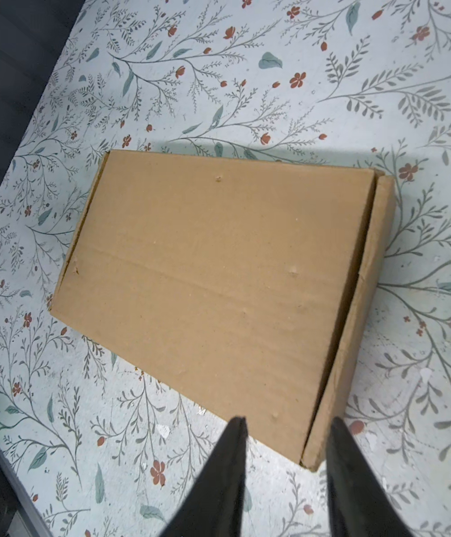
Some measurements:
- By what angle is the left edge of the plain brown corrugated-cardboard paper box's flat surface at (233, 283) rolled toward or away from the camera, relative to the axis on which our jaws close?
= Away from the camera by 26 degrees.
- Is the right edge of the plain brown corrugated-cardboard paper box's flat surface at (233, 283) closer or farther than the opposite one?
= Closer.
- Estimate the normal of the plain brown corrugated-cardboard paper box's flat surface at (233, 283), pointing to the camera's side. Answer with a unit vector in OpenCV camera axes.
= x=-0.59, y=-0.21, z=-0.78
